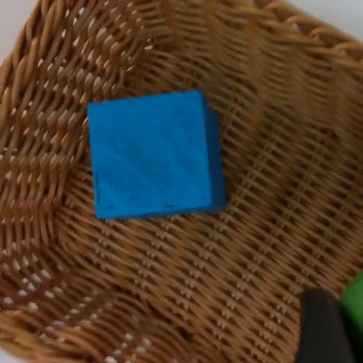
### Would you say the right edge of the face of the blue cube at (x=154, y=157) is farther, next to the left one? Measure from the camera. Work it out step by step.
Normal (right, down, forward): [-0.21, -0.13, -0.97]
Result: nope

